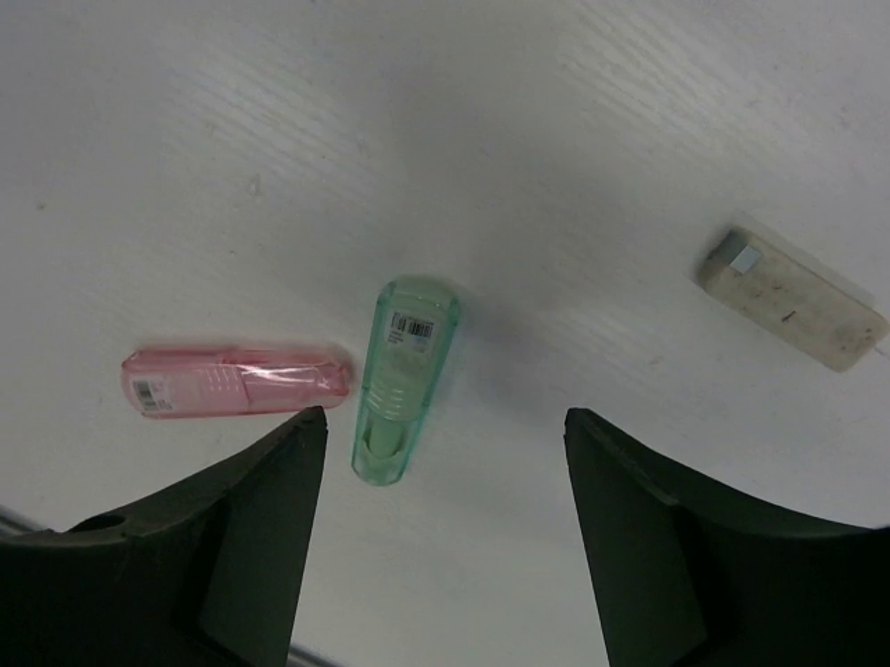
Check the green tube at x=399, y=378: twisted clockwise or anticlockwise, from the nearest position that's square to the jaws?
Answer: Clockwise
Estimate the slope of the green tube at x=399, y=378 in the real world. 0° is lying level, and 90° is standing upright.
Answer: 0 degrees
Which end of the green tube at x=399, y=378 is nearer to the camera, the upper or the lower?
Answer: Upper
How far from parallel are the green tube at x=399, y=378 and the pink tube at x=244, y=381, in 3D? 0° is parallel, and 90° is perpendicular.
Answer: 73 degrees
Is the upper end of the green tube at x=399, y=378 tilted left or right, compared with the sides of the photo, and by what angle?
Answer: Right by 13 degrees
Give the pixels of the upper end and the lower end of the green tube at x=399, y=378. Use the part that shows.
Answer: x=423, y=275 and x=374, y=485
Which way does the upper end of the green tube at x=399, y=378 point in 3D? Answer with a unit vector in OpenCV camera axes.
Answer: [0.23, -0.86, -0.46]
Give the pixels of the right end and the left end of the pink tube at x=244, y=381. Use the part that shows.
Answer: x=354, y=379 and x=120, y=383
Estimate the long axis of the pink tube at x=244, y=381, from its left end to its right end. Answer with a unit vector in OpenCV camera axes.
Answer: [0.99, -0.03, -0.10]
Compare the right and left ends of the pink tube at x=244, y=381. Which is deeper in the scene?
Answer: Left
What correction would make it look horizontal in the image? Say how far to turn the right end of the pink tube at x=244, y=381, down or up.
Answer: Turn it down by 1 degree
